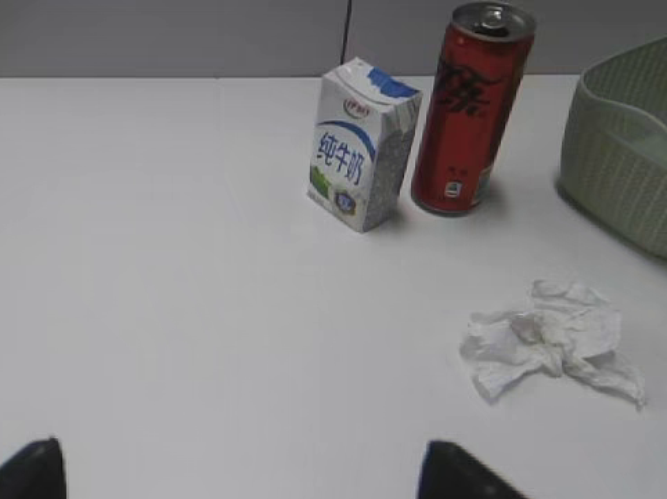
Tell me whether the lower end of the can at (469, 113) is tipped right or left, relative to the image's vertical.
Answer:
Left
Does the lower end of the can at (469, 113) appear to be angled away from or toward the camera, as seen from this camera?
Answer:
Away from the camera
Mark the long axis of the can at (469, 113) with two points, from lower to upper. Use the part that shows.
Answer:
(442, 213) and (499, 3)
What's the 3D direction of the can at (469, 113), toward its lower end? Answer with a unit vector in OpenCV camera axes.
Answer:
[-0.09, 0.76, 0.65]
